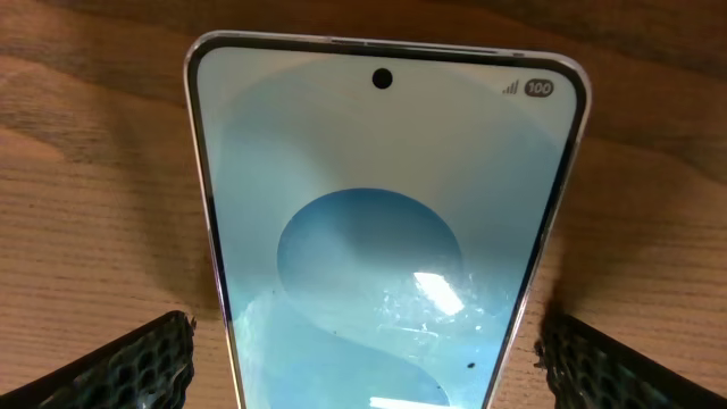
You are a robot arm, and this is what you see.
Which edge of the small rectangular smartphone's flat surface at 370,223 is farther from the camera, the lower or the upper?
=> the lower edge
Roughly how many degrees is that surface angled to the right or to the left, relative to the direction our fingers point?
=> to the left by 2 deg
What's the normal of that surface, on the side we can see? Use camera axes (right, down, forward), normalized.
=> x=-0.05, y=0.43, z=-0.90
